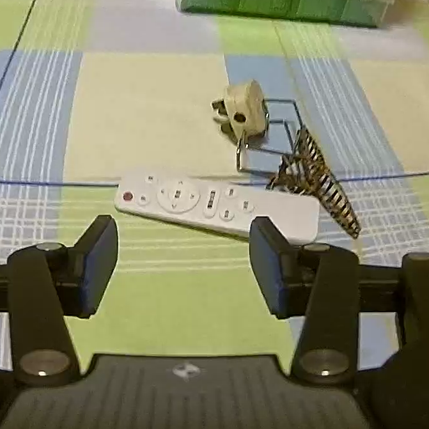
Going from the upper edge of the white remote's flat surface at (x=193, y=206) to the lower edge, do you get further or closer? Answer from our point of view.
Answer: closer
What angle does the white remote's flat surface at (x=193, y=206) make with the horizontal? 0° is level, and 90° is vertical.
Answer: 8 degrees
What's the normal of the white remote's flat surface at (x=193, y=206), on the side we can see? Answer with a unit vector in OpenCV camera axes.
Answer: x=0.03, y=-0.53, z=-0.85
